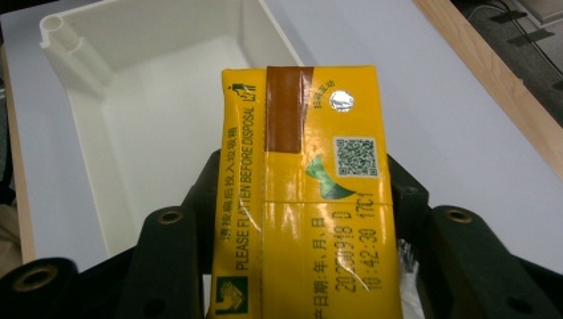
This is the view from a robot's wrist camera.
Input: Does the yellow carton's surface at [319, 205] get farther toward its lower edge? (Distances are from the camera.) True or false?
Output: false
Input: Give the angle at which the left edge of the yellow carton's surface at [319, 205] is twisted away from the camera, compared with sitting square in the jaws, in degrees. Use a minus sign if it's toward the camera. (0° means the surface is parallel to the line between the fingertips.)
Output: 1
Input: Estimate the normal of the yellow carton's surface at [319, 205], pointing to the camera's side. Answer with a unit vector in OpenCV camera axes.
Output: (-0.01, -0.31, -0.95)
